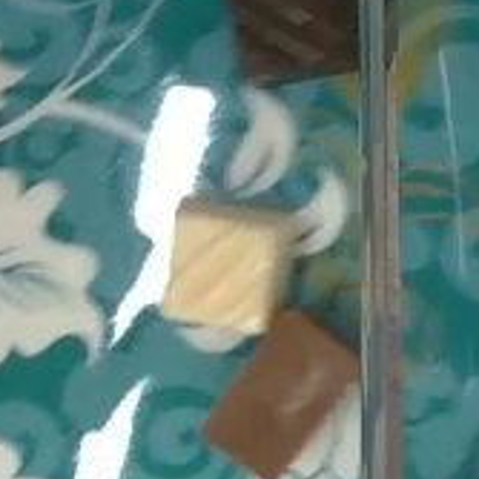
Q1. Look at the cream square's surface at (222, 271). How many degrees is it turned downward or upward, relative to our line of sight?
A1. Down by 8 degrees

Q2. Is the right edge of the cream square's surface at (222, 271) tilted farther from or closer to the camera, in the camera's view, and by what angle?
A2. Closer by 14 degrees

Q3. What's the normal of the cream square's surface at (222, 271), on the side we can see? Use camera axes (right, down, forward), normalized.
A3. [-0.23, 0.11, -0.97]

